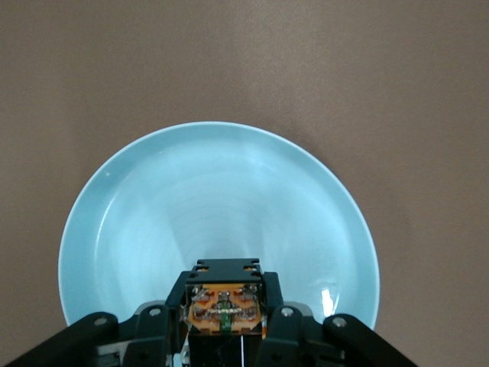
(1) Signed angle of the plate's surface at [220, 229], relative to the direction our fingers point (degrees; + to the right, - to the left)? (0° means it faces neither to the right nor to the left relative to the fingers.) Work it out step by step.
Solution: Normal (right, down, forward): [-0.09, 0.07, -0.99]
Fingers: [0.01, -0.08, 1.00]
Result: -5
